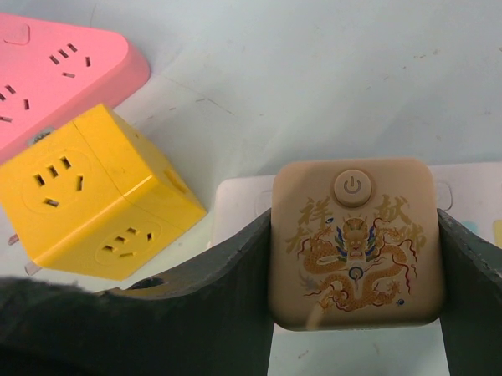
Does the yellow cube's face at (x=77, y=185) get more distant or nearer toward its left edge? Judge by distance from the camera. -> more distant
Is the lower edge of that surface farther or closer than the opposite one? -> closer
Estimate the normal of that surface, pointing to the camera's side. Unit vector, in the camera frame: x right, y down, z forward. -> (-0.29, -0.34, -0.89)
